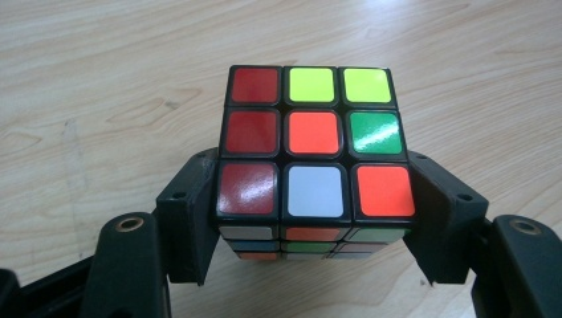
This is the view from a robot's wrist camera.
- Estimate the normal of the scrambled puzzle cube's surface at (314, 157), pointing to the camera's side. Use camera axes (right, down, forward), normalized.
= [0.00, -0.43, -0.90]
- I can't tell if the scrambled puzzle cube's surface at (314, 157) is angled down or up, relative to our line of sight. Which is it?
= up
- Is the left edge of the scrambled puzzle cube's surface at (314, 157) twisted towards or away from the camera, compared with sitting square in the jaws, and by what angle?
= 0 degrees
